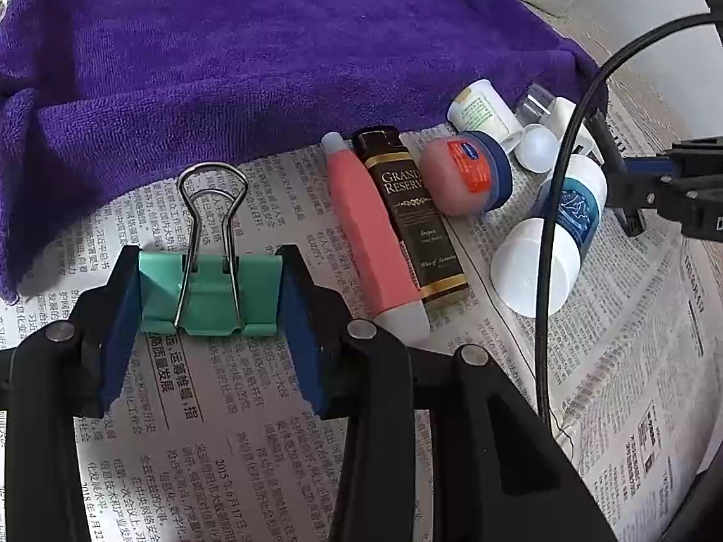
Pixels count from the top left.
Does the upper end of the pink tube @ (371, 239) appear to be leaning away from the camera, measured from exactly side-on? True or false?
true
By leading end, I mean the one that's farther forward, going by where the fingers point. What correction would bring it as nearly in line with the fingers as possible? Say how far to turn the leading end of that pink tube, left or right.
turn it right by 10°
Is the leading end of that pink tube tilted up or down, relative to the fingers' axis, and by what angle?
up by 36°
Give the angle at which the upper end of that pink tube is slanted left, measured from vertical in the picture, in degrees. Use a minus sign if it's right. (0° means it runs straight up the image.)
20
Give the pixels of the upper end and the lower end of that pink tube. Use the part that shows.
(327, 133) and (407, 347)
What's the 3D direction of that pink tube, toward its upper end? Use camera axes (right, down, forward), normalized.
x=-0.32, y=-0.91, z=0.27
